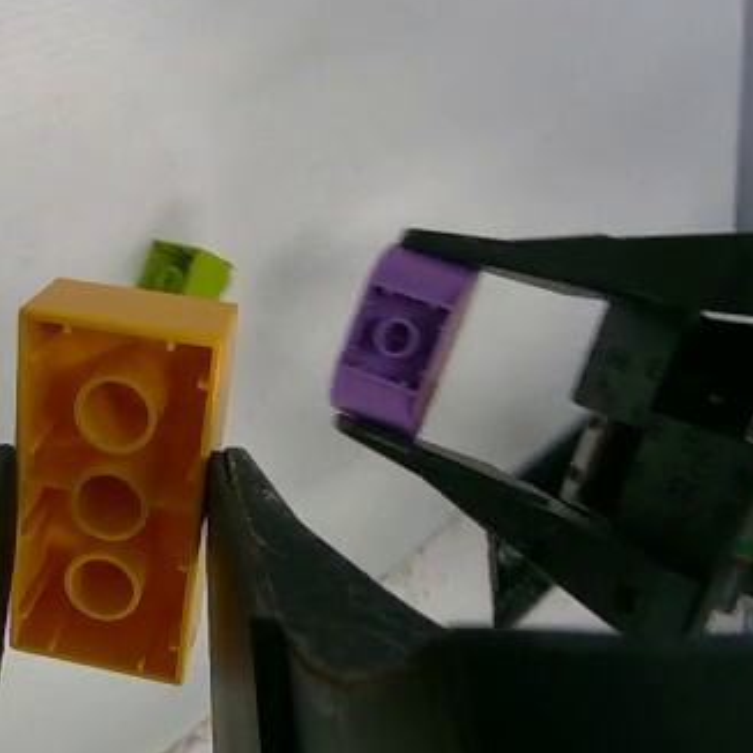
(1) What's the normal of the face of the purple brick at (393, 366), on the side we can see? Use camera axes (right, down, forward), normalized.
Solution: (-0.34, -0.09, -0.94)
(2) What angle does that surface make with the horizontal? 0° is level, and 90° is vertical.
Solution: 74°
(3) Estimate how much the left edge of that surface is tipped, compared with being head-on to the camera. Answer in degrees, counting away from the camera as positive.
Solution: 19
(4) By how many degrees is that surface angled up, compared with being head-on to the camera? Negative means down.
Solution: 6
